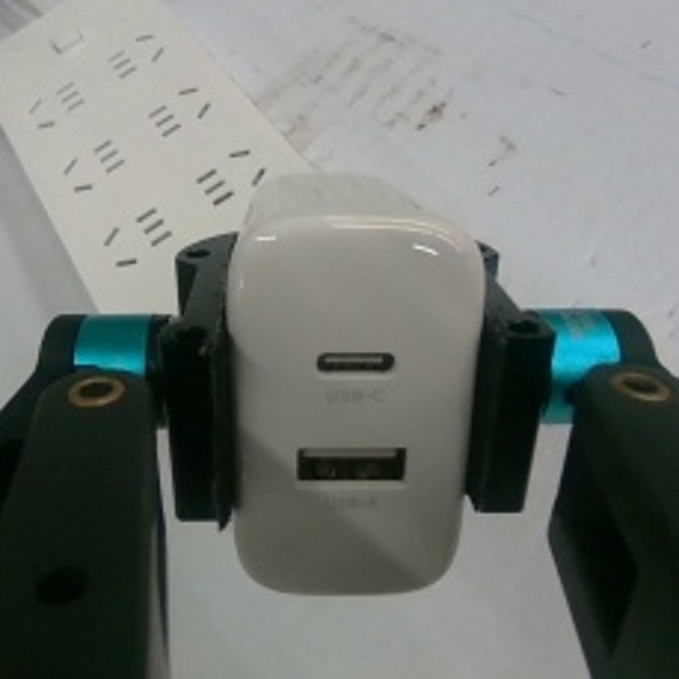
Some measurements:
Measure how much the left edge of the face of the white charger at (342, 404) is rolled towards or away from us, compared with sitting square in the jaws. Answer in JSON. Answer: {"direction": "away", "degrees": 4}
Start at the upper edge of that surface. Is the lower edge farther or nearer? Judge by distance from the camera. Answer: Farther.
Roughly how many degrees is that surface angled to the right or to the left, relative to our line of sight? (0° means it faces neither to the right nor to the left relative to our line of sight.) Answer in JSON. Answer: {"direction": "right", "degrees": 2}
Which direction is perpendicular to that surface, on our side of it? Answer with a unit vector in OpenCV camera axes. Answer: [0.03, 0.32, -0.95]
